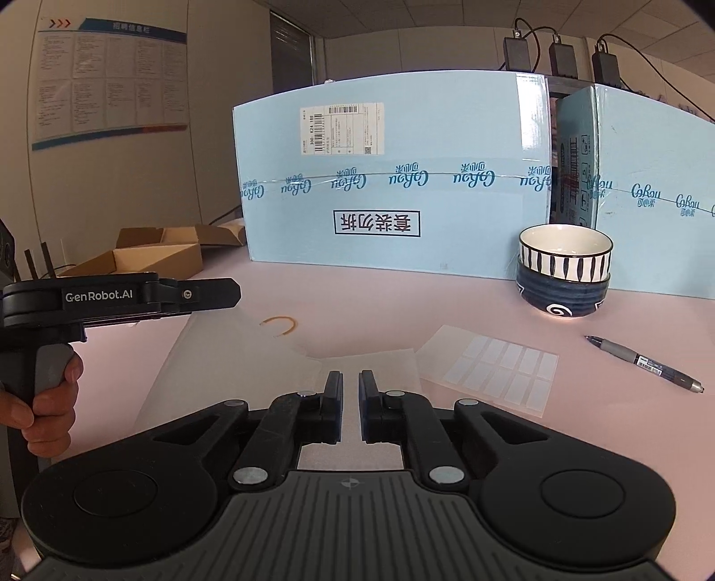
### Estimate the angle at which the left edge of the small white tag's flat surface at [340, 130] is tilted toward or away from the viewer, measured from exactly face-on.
Away by 24 degrees

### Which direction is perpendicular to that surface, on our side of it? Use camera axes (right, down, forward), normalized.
(-0.36, 0.38, -0.85)

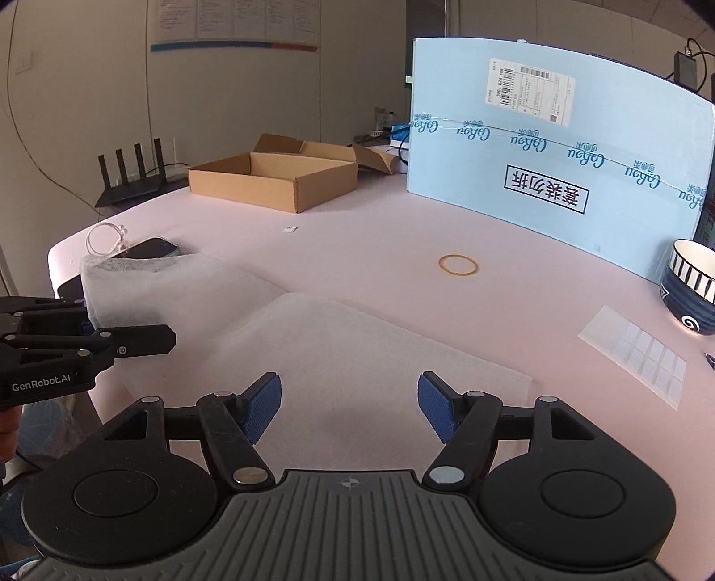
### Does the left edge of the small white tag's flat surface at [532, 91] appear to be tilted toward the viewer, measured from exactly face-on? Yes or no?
No

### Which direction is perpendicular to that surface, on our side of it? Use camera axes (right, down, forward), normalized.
(-0.65, 0.40, -0.65)

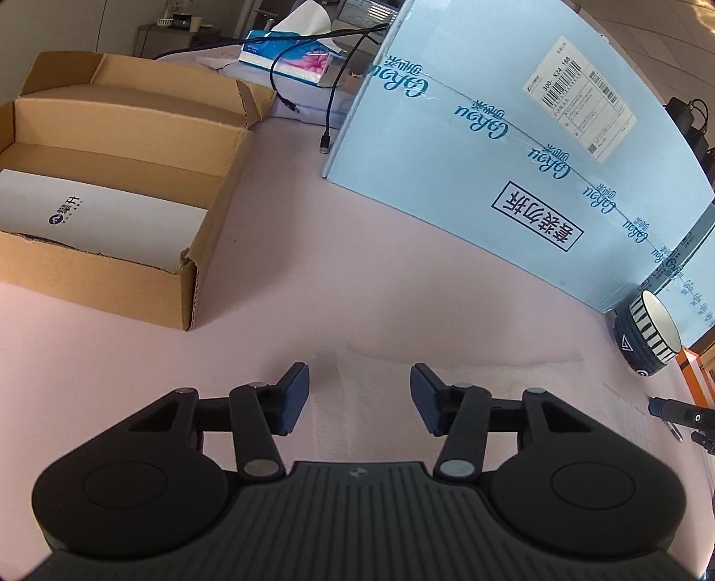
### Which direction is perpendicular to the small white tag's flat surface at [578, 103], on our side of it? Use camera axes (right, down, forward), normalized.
(-0.07, 0.70, -0.71)

